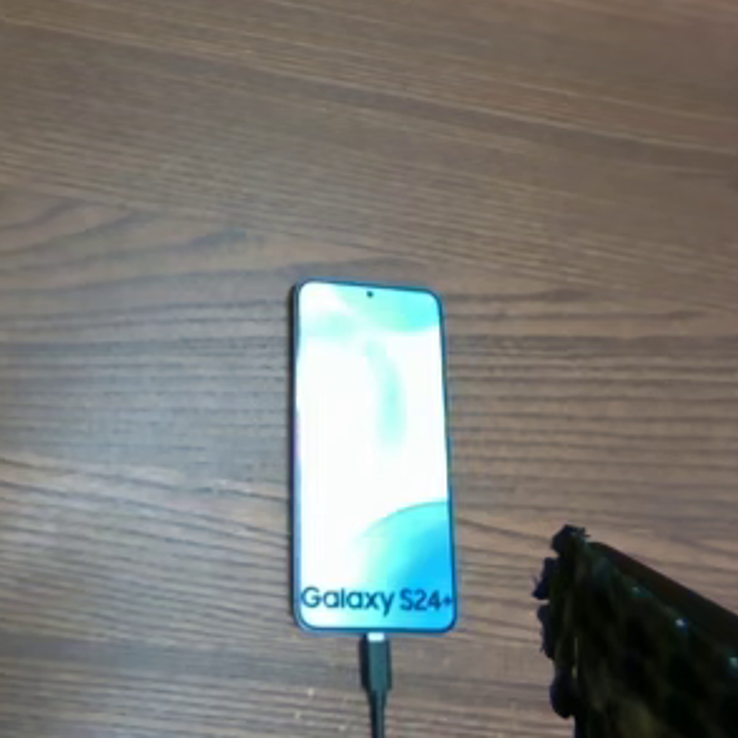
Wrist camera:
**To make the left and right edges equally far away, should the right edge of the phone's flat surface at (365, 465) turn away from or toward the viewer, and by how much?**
Turn it toward the viewer by 22 degrees

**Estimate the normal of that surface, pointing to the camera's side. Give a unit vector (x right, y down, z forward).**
x=0.38, y=-0.18, z=-0.91

